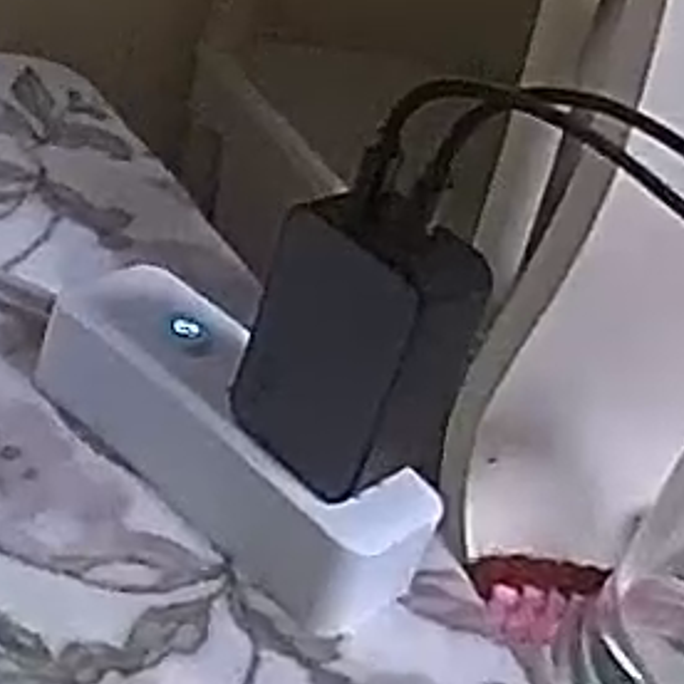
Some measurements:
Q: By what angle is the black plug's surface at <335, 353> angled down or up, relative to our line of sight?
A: 18° down
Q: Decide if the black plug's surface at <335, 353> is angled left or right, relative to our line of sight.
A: left
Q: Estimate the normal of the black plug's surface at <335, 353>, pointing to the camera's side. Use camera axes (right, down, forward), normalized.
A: x=-0.54, y=0.25, z=-0.80
